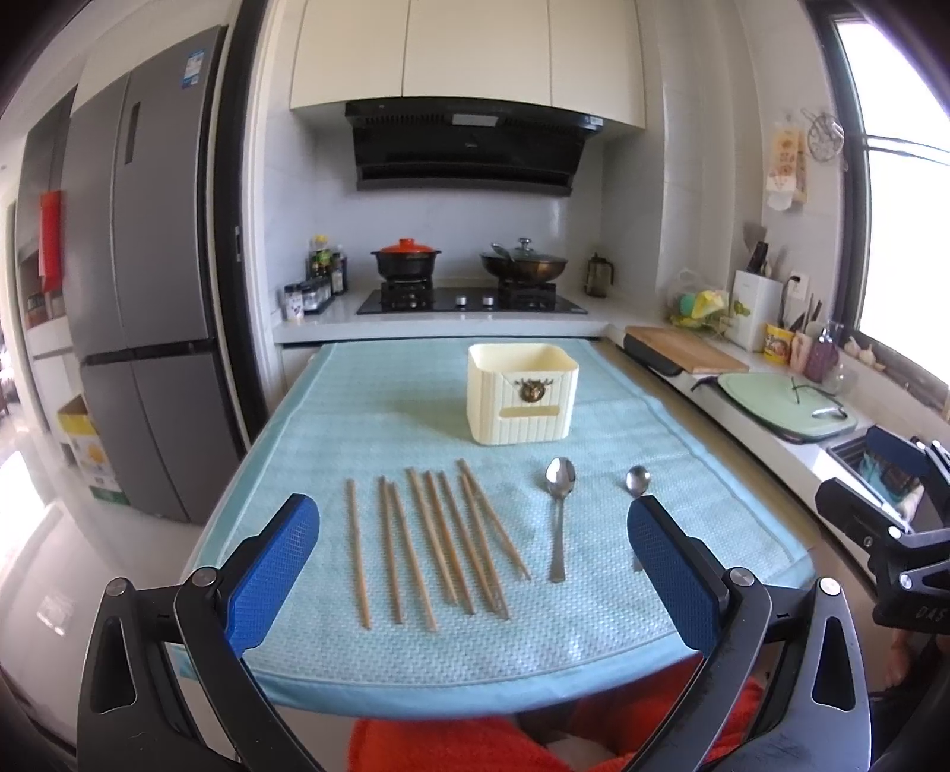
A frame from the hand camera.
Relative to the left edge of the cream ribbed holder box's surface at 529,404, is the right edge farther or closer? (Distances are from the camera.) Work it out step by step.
Normal (right, down, forward): x=0.14, y=0.43, z=-0.89
Result: Farther.
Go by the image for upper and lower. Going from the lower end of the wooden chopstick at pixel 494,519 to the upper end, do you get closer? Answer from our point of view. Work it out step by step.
Ends: upper 461,457; lower 528,580
Axis, lower to upper (right, down, forward): x=-0.32, y=-0.38, z=0.87
Result: Nope.
